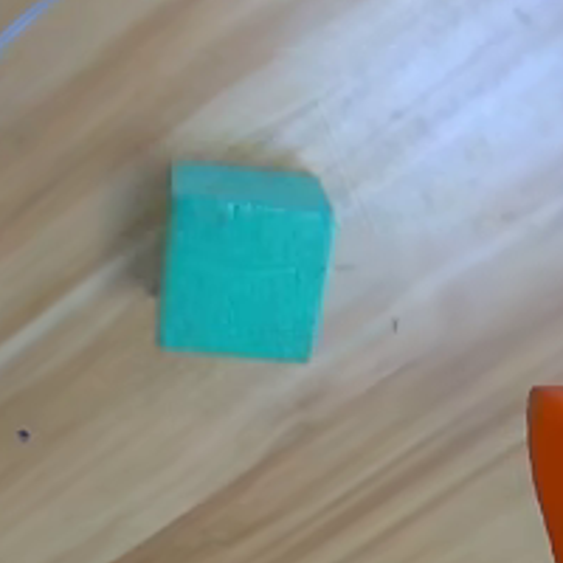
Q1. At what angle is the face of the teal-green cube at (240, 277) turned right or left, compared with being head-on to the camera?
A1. right by 4 degrees

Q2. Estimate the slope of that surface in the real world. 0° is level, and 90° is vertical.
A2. 1 degree

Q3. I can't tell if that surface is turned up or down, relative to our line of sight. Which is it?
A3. down

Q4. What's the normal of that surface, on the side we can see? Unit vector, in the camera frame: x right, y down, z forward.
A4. (0.10, 0.30, -0.95)

